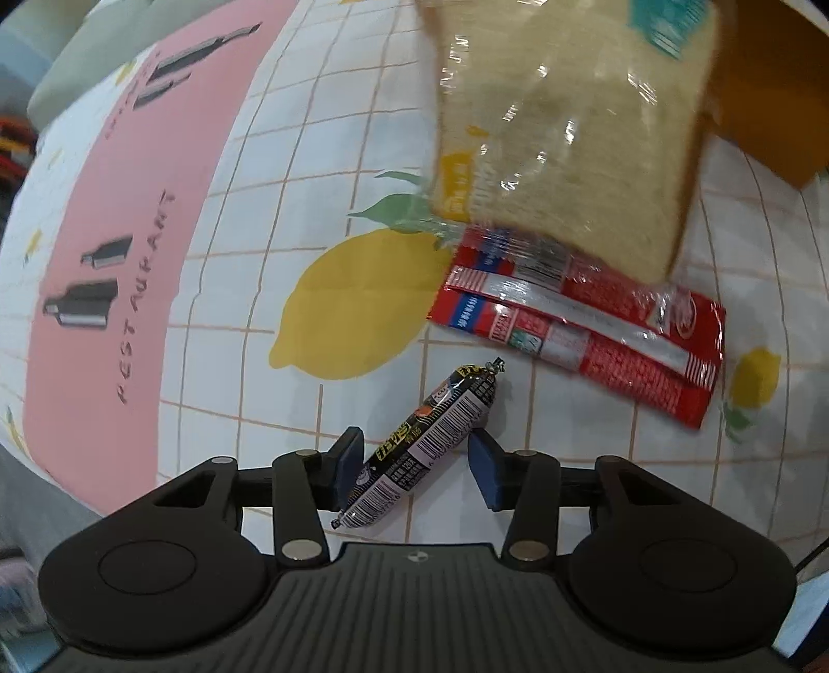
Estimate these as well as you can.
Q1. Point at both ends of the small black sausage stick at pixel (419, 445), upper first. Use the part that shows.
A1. (499, 357) and (337, 530)

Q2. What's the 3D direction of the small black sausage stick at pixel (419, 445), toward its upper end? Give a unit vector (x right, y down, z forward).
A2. x=0.67, y=-0.74, z=0.02

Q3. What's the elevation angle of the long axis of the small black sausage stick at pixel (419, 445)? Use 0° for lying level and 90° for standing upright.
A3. 1°

